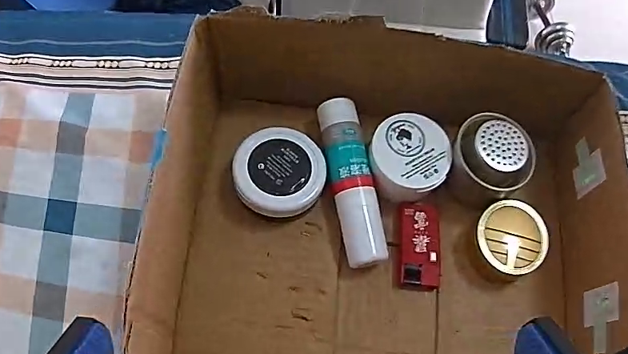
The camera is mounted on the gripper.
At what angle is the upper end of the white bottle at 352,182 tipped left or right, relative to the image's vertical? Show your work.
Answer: Ends: upper 334,98; lower 369,265
Result: 12 degrees left
